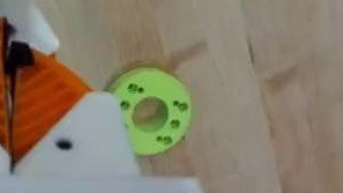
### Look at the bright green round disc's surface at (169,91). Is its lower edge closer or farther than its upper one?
farther

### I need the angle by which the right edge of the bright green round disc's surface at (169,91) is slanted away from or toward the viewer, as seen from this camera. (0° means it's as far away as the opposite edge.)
27 deg away from the viewer

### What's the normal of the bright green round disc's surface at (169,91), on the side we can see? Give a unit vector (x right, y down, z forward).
x=0.43, y=0.30, z=-0.85

